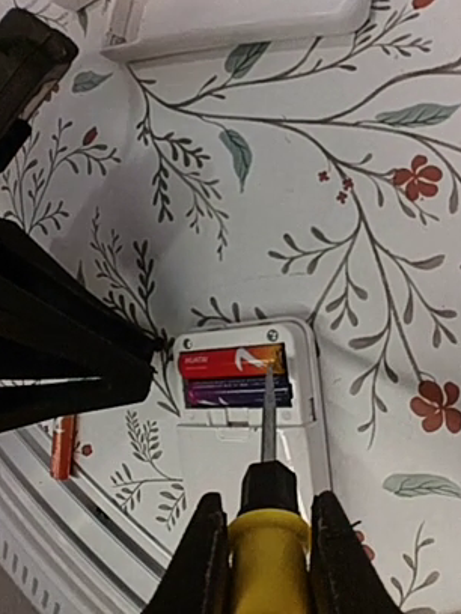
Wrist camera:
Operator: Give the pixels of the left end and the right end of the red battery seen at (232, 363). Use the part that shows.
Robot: (179, 369) and (285, 356)
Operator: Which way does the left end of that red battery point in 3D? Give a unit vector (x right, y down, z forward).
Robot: (-0.82, 0.17, 0.55)
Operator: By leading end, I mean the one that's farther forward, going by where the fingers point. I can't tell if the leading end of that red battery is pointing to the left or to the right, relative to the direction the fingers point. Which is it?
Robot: Left.
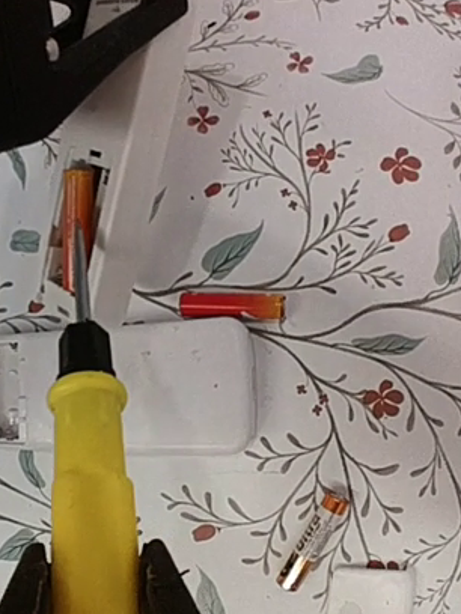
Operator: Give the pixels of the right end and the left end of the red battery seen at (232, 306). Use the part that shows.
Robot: (285, 308) and (179, 303)
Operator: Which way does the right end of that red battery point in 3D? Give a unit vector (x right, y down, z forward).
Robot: (0.98, 0.04, -0.19)
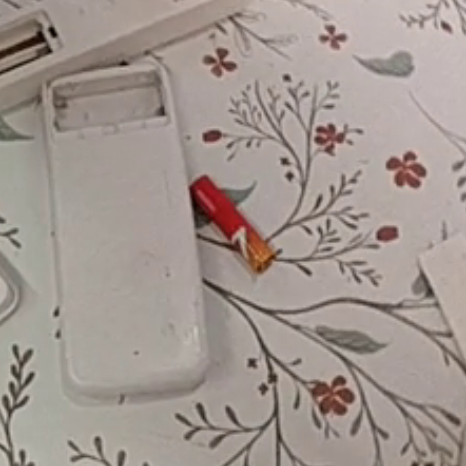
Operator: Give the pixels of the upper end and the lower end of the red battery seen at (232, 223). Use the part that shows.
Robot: (195, 182) and (269, 266)
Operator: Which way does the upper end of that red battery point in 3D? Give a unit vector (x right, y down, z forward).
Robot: (-0.65, -0.72, 0.24)
